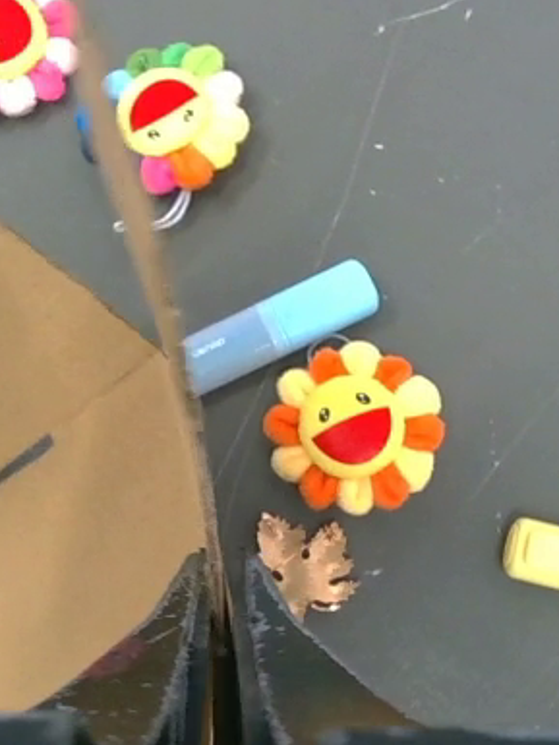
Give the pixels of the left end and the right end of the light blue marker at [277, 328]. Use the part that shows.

[185, 375] and [372, 280]

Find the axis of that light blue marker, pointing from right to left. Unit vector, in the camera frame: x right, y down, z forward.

[-0.89, 0.45, -0.07]

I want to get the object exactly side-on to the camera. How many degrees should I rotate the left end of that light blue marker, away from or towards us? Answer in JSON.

{"turn": "away", "degrees": 5}

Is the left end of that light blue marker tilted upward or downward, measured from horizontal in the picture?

Down.

